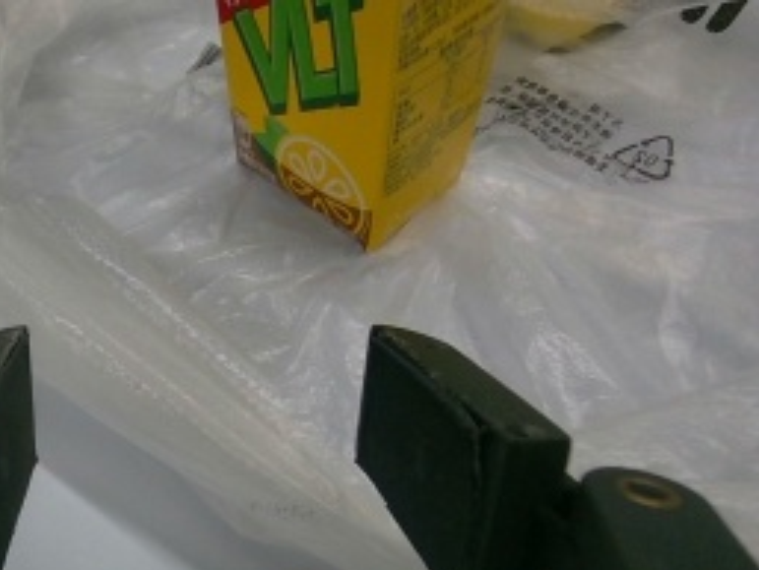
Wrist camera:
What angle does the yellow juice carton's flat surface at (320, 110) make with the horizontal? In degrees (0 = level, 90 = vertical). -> 88°.
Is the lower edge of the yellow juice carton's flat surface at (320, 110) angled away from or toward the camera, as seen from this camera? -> Away from the camera.
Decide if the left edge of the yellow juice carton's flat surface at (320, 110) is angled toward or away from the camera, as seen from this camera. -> Away from the camera.
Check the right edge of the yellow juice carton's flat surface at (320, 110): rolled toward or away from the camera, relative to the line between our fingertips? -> Toward the camera.
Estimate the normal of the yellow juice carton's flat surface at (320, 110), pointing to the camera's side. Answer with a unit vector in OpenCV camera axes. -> (-0.67, 0.56, -0.49)
